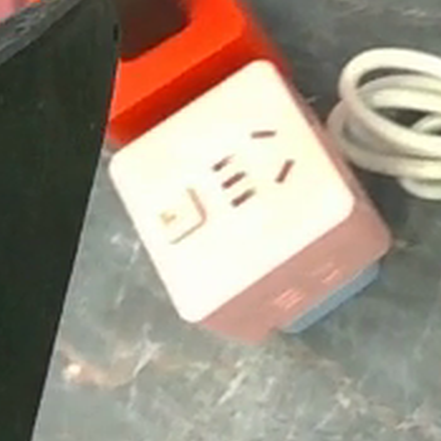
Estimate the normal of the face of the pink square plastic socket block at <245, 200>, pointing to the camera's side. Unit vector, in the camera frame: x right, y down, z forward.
x=-0.32, y=-0.20, z=-0.93

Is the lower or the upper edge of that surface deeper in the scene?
upper

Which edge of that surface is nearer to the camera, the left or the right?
right

